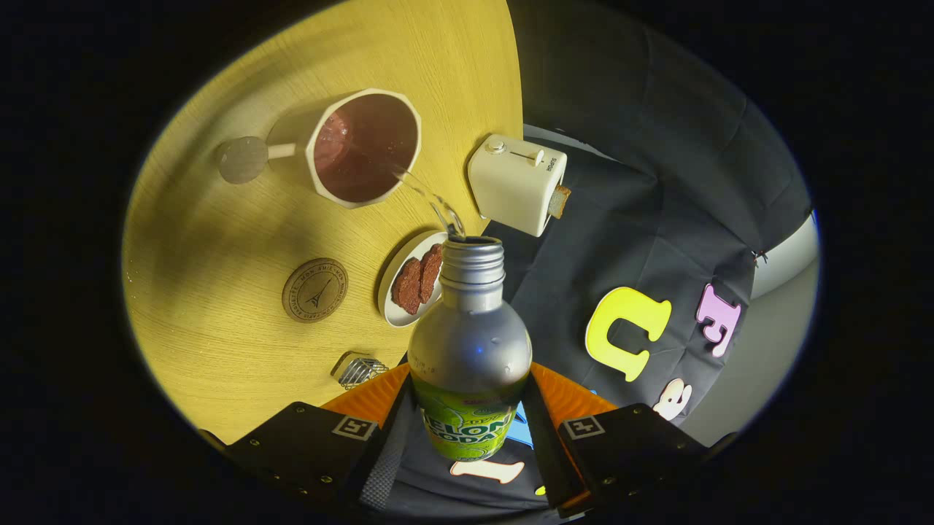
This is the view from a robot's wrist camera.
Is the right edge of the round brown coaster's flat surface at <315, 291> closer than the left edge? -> no
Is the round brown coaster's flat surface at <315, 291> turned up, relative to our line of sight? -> no
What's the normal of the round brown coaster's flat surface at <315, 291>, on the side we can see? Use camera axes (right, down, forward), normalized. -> (0.87, 0.36, -0.34)
